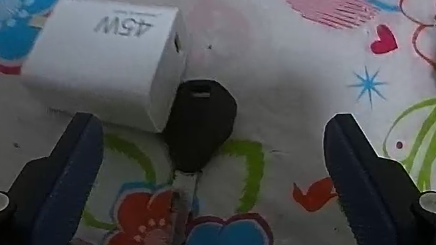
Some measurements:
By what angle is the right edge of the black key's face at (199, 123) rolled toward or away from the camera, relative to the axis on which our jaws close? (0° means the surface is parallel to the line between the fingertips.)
toward the camera by 2°
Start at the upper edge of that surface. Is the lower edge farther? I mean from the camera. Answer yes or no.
no
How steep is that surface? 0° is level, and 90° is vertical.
2°
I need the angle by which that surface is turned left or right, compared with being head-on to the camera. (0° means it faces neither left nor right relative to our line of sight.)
left by 4°
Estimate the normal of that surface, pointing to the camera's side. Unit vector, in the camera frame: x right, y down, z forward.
[-0.03, -0.40, -0.92]
